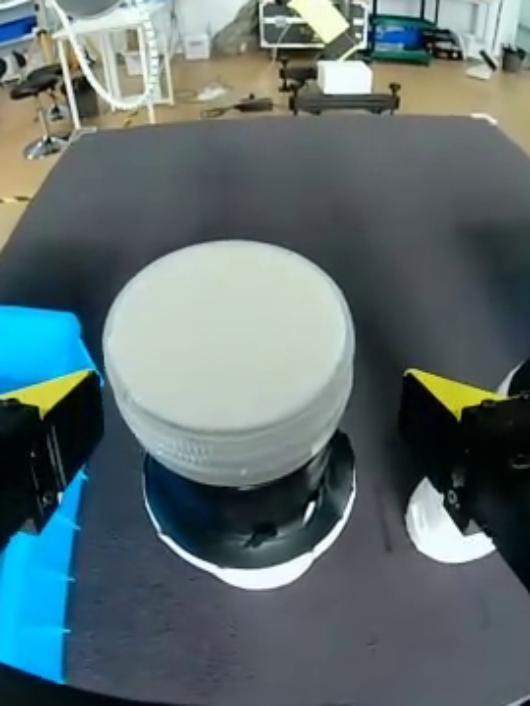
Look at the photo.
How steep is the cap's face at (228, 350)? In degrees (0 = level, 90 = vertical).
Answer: 4 degrees.
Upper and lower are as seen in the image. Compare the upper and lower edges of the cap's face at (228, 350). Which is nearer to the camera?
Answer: Lower.
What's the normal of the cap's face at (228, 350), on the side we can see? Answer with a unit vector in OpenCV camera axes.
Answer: x=-0.02, y=-0.51, z=-0.86
